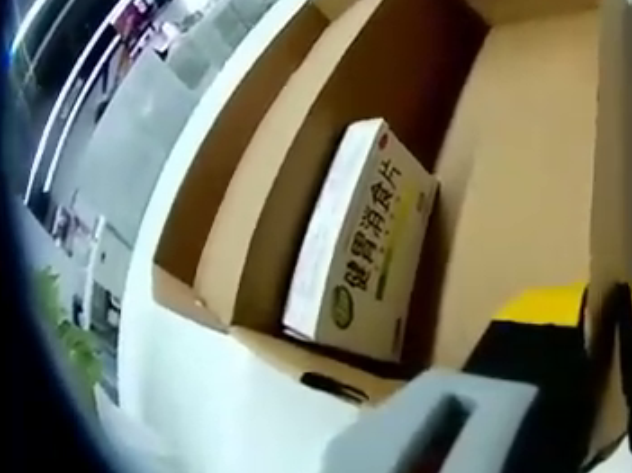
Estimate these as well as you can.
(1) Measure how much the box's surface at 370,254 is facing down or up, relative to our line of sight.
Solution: down by 6 degrees
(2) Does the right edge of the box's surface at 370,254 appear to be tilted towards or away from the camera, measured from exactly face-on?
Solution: away
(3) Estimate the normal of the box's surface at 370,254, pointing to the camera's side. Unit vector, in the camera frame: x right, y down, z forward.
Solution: (0.59, 0.07, -0.80)
